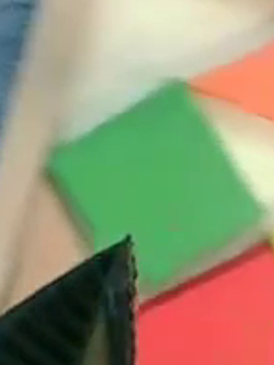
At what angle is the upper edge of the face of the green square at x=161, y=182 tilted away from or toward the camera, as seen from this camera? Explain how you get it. Normal (right, down, forward): (0.00, 0.16, -0.99)
Result: Toward by 9°
